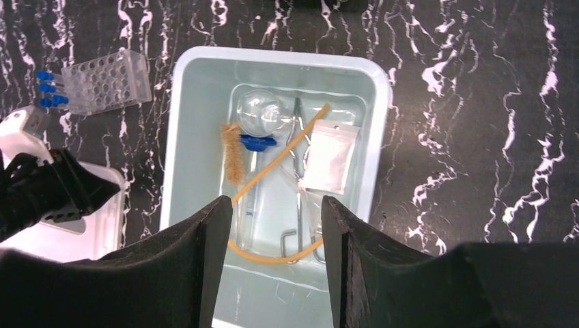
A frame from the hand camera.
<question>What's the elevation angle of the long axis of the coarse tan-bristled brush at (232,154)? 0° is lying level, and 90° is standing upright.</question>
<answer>19 degrees.</answer>
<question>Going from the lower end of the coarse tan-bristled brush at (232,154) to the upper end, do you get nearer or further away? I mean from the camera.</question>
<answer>Nearer.</answer>
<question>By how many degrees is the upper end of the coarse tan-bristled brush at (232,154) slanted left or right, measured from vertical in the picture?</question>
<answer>7 degrees left.</answer>
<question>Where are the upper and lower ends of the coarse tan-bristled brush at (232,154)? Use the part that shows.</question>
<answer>(228,123) and (236,185)</answer>
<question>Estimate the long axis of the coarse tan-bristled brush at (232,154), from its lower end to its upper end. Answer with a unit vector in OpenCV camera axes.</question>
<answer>x=-0.04, y=-0.92, z=-0.39</answer>
